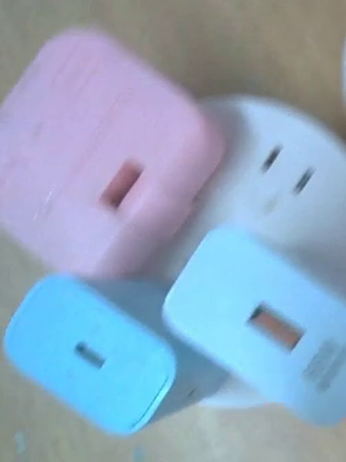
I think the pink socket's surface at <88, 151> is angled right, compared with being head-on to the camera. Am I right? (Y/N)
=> N
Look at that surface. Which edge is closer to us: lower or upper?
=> The lower edge.
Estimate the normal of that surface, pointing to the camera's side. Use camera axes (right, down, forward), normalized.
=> (-0.44, -0.09, -0.90)
